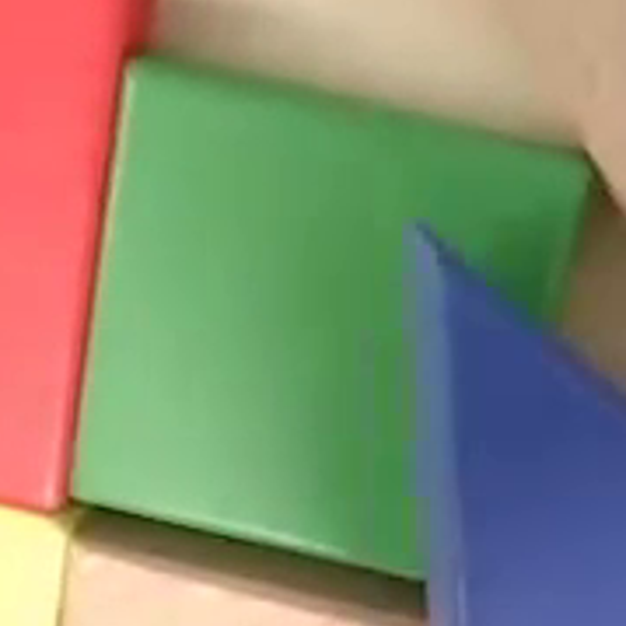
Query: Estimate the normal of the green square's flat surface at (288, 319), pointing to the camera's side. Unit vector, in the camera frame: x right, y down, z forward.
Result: (-0.22, 0.26, -0.94)
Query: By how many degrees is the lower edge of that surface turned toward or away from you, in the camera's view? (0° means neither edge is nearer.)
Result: Away by 16 degrees.
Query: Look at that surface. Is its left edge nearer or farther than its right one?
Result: Farther.
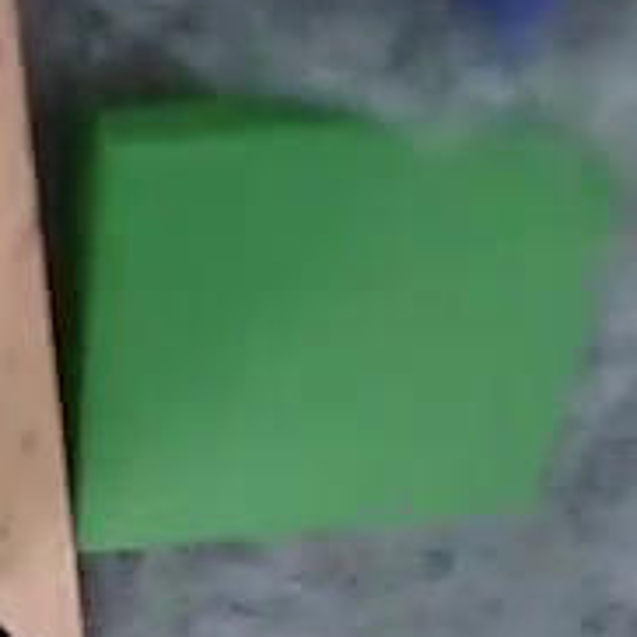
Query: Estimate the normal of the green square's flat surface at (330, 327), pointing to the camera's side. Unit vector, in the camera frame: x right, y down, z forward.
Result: (0.43, 0.52, -0.74)
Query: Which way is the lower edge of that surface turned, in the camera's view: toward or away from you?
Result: Away.
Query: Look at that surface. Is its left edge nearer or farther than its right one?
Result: Nearer.
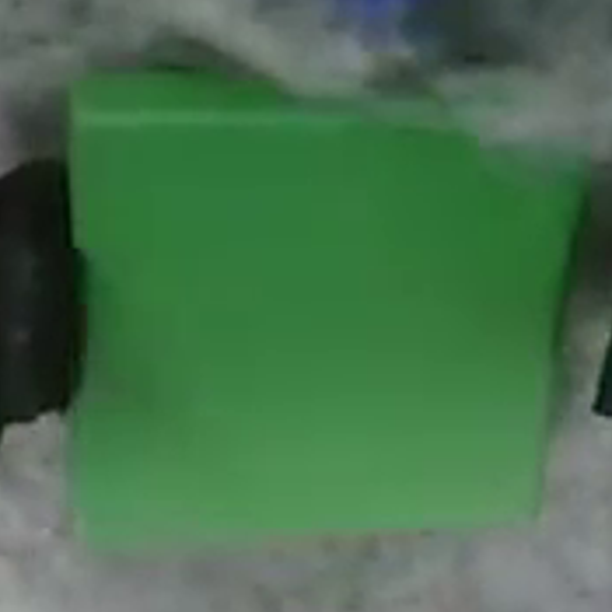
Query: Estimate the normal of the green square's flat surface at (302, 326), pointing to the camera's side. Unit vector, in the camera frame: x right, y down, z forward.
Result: (0.11, 0.55, -0.83)
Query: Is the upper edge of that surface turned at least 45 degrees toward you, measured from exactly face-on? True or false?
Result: False.
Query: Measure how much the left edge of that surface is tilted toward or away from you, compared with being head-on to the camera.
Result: Toward by 8 degrees.
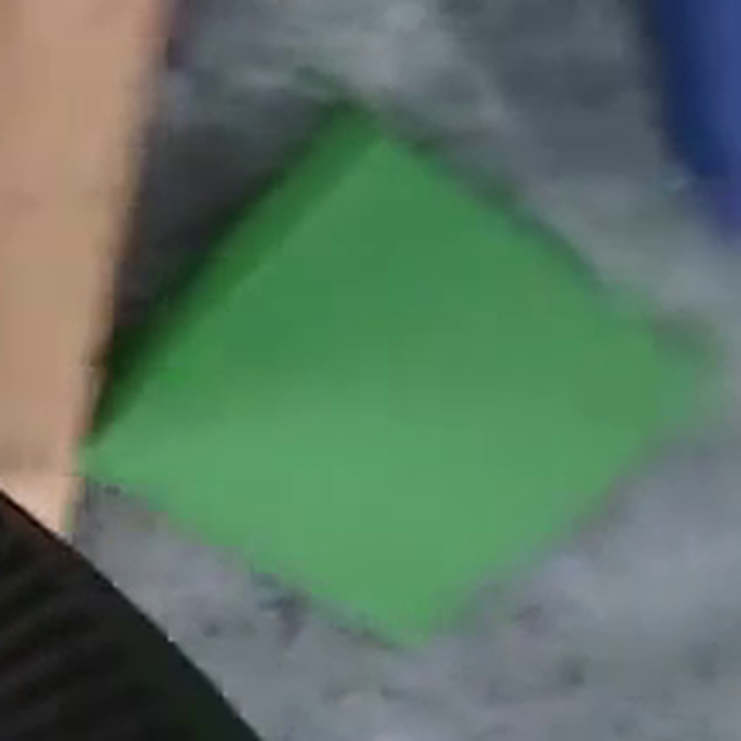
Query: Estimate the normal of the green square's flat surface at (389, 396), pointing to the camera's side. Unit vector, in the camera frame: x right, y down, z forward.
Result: (0.26, 0.56, -0.79)
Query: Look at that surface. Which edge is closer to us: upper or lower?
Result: Upper.
